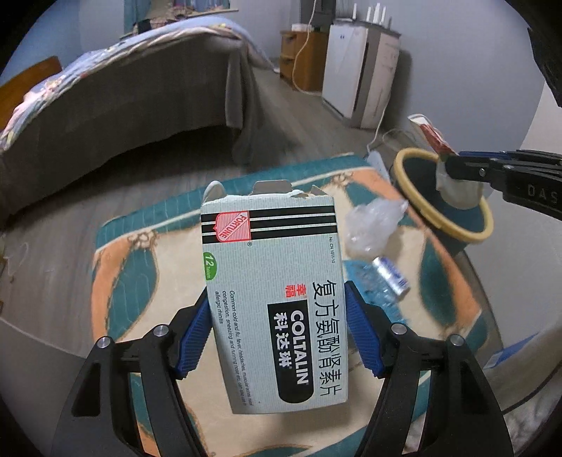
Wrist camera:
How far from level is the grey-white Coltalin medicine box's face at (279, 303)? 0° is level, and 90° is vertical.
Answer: 23 degrees
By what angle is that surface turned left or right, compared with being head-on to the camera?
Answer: 5 degrees right
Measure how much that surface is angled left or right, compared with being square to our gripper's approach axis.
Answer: 5 degrees right
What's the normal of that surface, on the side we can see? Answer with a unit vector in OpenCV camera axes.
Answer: x=0.10, y=-0.23, z=-0.97
